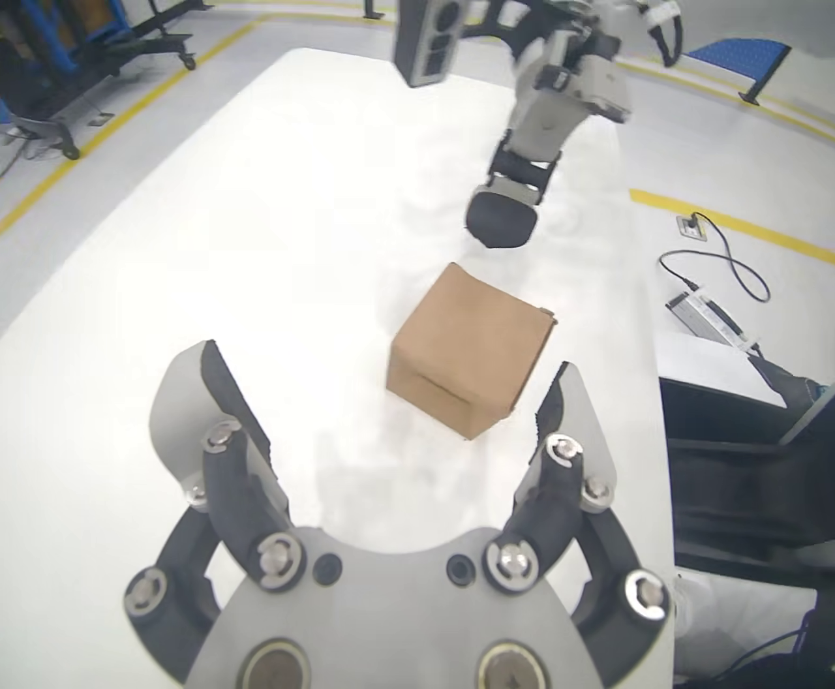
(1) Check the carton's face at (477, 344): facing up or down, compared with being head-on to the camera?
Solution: up
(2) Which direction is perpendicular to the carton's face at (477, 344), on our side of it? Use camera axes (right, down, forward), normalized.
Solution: [0.08, -0.45, -0.89]
